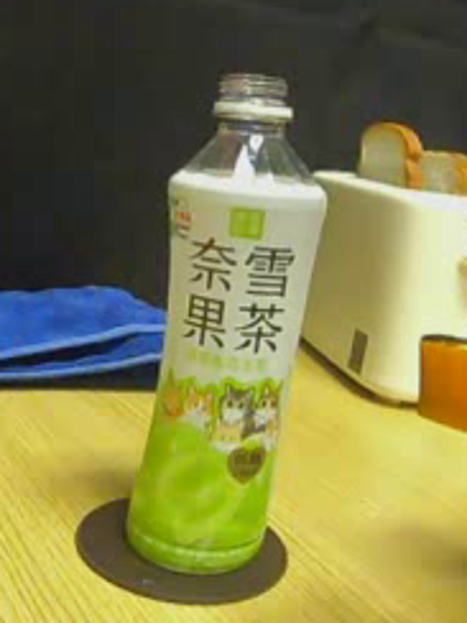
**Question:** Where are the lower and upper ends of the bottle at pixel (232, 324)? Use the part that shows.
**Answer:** (183, 572) and (250, 74)

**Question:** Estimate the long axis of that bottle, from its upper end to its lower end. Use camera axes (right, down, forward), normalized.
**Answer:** [-0.12, 0.96, 0.24]

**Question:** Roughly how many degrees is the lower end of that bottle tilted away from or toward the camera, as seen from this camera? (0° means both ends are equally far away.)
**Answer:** away from the camera by 17°

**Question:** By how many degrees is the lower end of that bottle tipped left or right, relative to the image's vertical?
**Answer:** left by 8°

